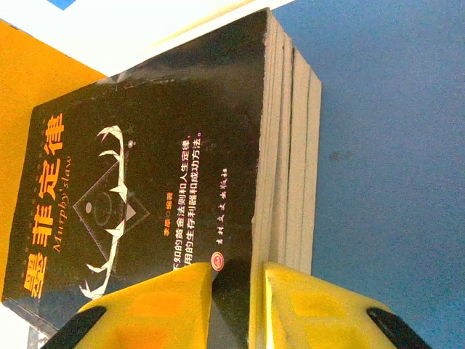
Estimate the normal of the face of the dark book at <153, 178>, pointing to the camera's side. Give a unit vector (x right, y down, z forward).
x=-0.60, y=-0.14, z=-0.79

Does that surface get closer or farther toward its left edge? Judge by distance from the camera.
Farther

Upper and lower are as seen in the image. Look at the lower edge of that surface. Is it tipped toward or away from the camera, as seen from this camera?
Toward the camera

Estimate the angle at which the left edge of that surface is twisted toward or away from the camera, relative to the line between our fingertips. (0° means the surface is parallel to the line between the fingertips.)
Away from the camera by 37°

